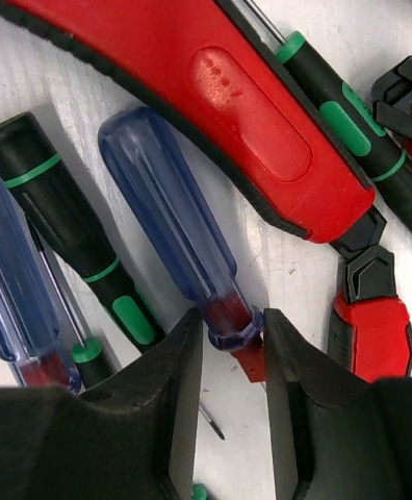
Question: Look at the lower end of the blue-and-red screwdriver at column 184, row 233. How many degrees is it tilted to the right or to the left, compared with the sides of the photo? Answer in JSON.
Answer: {"direction": "right", "degrees": 29}

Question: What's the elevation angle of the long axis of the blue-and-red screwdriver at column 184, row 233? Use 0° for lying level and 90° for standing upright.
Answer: 3 deg

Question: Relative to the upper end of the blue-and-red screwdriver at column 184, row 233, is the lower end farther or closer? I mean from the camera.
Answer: farther

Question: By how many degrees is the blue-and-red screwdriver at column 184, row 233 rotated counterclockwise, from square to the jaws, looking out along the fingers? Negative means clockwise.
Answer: 25

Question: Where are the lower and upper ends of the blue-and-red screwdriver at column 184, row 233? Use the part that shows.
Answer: column 247, row 347 and column 118, row 113

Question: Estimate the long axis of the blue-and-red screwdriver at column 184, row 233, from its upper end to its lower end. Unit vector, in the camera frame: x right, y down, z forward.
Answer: (0.43, 0.81, 0.39)

